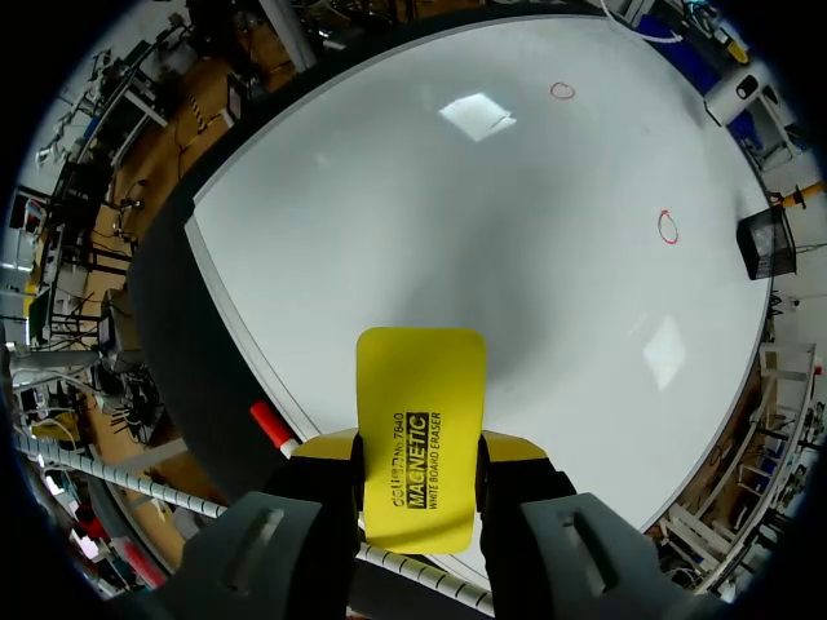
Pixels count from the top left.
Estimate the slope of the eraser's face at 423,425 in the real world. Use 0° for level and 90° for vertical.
7 degrees
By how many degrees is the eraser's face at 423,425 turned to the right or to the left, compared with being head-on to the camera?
2 degrees right
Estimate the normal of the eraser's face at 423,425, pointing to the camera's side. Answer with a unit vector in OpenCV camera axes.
x=0.00, y=-0.17, z=-0.99
